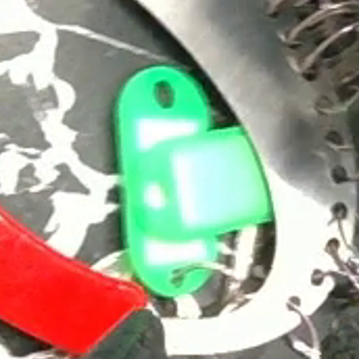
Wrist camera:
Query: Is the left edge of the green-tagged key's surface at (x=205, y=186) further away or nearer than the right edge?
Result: Nearer
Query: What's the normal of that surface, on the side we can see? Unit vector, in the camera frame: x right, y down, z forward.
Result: (0.32, -0.02, -0.95)
